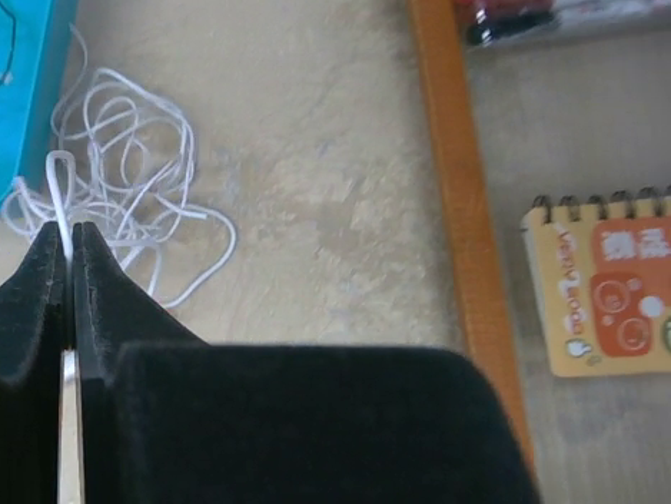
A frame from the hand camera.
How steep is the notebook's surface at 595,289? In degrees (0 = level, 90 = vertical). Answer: 1 degree.
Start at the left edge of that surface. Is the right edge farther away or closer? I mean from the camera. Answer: Farther away.
